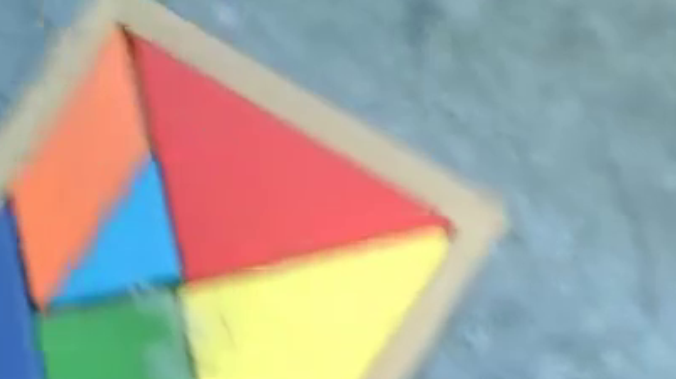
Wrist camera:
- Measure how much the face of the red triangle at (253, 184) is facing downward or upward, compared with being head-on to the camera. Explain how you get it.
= Normal (right, down, forward): x=0.08, y=-0.34, z=-0.94
Result: 21 degrees upward
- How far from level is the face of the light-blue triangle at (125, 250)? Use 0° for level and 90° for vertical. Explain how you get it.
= Normal (right, down, forward): x=0.06, y=-0.34, z=-0.94
Up: x=0.06, y=-0.33, z=-0.94
Result: 1 degree
